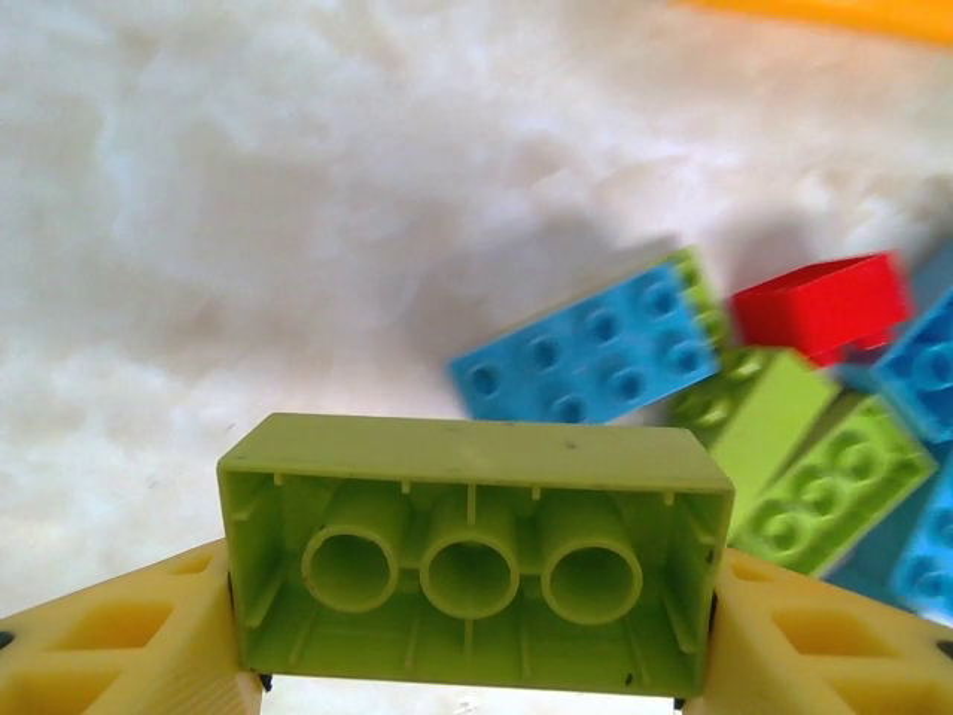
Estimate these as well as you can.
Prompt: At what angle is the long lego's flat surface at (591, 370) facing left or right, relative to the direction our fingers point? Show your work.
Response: Normal (right, down, forward): [0.06, 0.05, -1.00]
Fingers: [-0.01, -0.43, 0.90]
Result: right by 3 degrees

